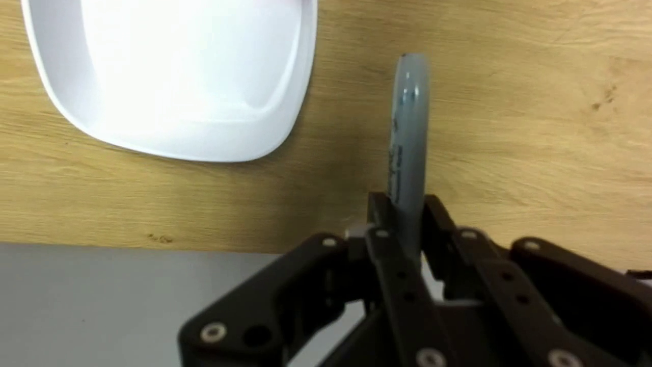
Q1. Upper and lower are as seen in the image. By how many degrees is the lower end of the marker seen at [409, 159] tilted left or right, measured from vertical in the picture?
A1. left by 1°

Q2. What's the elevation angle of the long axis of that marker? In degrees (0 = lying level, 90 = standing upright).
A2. 25°

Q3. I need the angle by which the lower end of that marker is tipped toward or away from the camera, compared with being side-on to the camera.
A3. away by 1°

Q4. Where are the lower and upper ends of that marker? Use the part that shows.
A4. [408, 261] and [411, 53]

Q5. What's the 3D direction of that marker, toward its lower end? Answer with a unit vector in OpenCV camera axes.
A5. x=0.01, y=1.00, z=0.09

